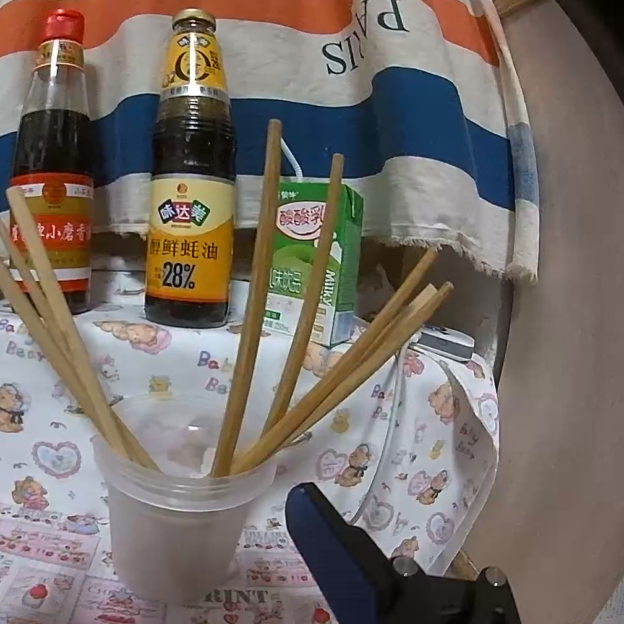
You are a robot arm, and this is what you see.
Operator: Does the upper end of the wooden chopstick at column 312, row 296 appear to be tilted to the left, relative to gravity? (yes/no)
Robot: no
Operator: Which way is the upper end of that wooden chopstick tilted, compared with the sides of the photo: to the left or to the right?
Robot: right
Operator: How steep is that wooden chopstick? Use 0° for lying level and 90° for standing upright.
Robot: 80 deg
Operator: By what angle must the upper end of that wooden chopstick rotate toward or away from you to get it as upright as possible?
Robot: turn it away from me by 6 deg
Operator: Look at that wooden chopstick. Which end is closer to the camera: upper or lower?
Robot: upper
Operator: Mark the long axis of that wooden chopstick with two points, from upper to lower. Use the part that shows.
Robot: column 339, row 153 and column 269, row 435
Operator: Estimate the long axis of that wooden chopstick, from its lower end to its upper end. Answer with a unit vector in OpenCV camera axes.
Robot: [0.28, -0.94, -0.18]
